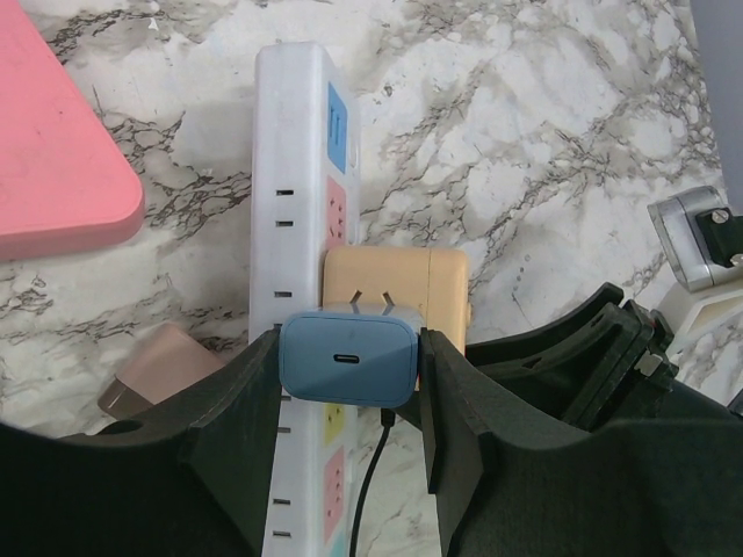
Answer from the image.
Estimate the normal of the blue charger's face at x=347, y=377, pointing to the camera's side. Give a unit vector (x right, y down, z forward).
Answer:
[-0.11, 0.14, -0.98]
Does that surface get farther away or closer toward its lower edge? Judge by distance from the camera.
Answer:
farther away
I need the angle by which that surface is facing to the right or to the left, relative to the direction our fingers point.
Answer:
left by 8°
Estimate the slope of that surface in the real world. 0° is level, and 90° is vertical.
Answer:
38°
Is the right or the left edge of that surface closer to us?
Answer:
right
